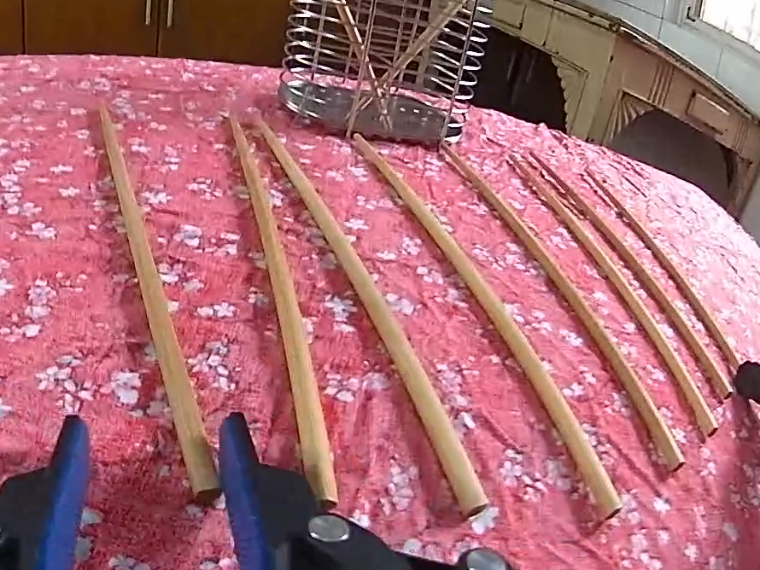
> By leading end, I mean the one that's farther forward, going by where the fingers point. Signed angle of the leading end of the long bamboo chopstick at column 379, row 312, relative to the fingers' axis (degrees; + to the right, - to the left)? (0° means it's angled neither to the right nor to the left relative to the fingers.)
-5
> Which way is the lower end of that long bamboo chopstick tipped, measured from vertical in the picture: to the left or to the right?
To the right.
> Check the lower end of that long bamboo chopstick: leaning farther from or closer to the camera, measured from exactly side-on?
Closer to the camera.
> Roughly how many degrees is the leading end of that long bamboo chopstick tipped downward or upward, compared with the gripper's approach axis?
25 deg upward.
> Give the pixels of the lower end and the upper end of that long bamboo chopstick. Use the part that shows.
column 477, row 513 and column 259, row 121
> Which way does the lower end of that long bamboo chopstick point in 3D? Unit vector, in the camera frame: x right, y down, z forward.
(0.39, 0.62, -0.68)
